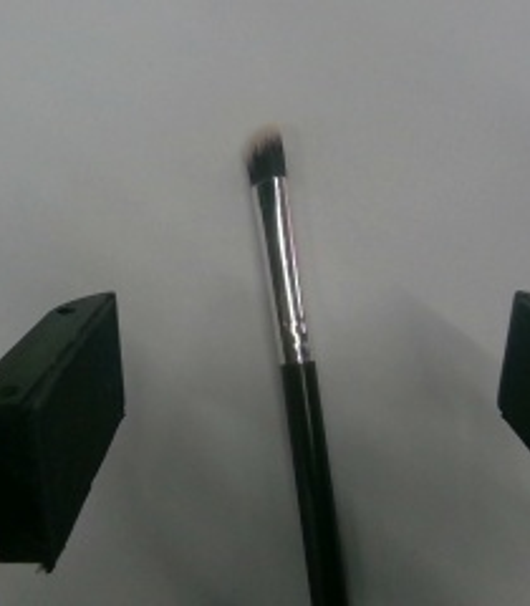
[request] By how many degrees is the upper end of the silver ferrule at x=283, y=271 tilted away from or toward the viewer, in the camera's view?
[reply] 11 degrees away
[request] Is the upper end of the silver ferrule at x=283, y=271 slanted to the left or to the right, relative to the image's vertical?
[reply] Left
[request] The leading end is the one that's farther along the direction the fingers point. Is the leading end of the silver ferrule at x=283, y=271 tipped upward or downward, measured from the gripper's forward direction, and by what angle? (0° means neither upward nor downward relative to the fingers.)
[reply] 64 degrees up
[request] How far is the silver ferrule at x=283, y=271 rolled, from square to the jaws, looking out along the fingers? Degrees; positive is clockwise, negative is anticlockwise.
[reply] -9
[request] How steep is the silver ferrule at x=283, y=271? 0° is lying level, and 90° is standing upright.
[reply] 0 degrees
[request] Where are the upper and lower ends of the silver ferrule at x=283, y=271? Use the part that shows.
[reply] x=269, y=178 and x=296, y=363
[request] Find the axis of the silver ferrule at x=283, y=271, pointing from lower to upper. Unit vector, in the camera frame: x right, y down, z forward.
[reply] [-0.13, -0.98, 0.13]
